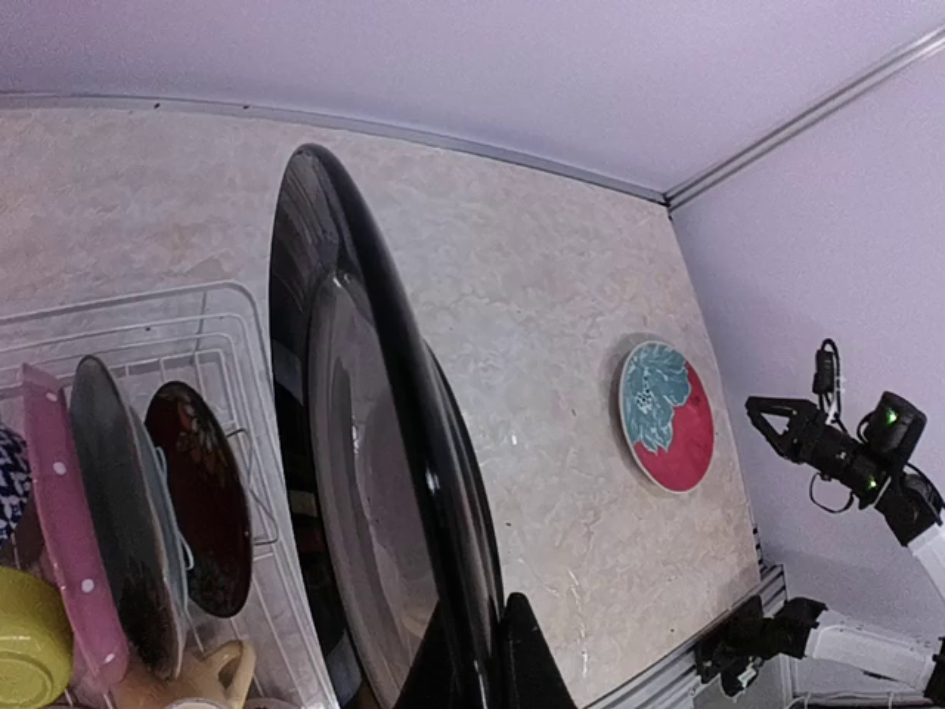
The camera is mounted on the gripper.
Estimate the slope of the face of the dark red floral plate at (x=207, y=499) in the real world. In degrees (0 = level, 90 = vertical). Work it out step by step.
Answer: Normal (right, down, forward): (-0.50, 0.00, -0.87)
Up: (0.53, -0.31, -0.79)
Result: 65°
